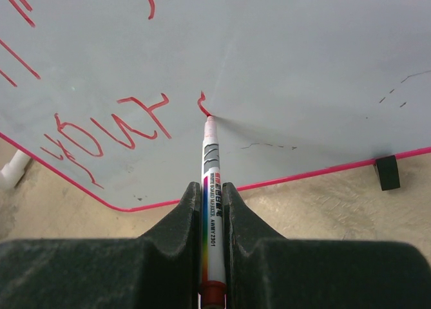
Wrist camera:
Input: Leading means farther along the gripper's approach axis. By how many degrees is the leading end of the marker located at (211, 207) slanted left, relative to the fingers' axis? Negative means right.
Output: 1
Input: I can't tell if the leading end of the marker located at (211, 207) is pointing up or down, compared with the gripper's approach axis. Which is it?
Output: down
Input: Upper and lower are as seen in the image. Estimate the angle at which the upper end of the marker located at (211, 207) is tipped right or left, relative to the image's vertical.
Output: 1° left
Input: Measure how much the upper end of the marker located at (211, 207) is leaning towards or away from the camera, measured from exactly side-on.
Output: 55° away
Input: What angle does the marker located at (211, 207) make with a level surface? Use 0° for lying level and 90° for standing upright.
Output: 33°
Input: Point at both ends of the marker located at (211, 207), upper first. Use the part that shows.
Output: (210, 116) and (212, 308)
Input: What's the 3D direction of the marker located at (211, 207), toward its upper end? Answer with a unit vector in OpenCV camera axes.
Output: [-0.02, -0.52, 0.86]
